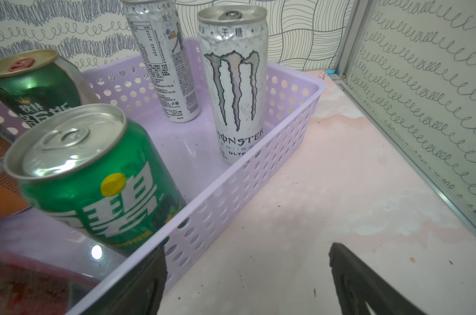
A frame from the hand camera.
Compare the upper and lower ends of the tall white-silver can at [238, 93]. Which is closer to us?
Upper

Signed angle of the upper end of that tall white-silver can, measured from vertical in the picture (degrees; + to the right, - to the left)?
-4

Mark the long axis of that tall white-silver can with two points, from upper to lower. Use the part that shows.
[232, 4] and [242, 162]

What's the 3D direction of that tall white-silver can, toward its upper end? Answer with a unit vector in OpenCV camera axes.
(-0.07, -0.67, -0.74)

